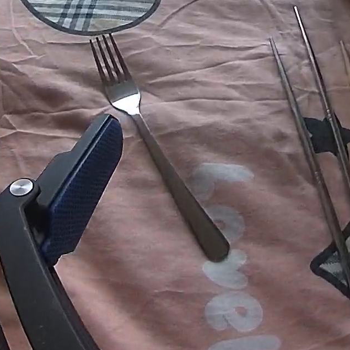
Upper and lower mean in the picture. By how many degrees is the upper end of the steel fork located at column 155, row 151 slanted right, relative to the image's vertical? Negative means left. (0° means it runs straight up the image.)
-30
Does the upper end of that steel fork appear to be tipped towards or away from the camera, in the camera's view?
Away.
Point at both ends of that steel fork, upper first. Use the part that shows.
column 96, row 36 and column 224, row 259
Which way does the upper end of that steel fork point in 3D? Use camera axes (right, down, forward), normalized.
(-0.47, -0.80, 0.37)
